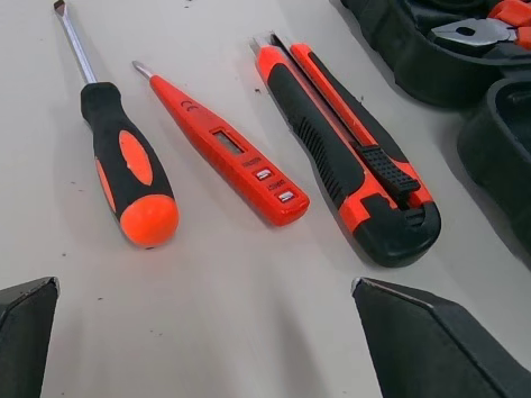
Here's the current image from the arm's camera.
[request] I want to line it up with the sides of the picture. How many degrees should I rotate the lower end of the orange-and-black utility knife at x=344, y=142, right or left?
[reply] Turn it left by 35°
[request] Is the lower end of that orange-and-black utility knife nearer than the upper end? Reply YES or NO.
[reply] YES
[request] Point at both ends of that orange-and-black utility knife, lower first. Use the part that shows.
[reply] x=423, y=255 and x=263, y=30
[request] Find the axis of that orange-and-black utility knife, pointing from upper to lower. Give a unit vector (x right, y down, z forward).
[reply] x=0.38, y=0.73, z=-0.57
